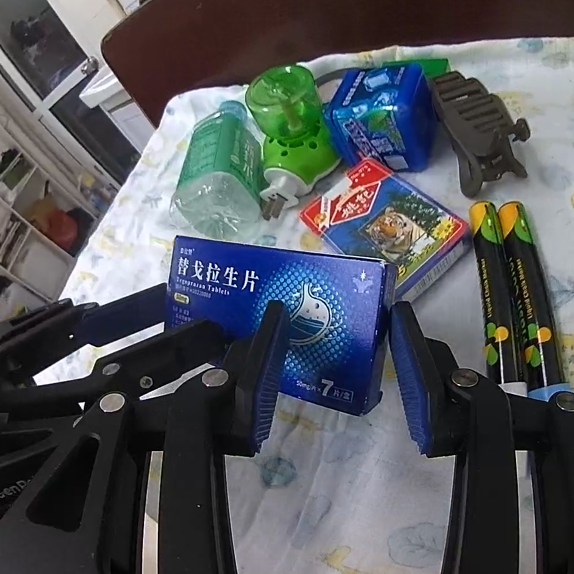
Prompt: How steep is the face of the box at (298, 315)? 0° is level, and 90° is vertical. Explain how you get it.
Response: Normal (right, down, forward): x=-0.54, y=-0.03, z=-0.84
Up: x=-0.46, y=-0.44, z=-0.77
Result: 24 degrees

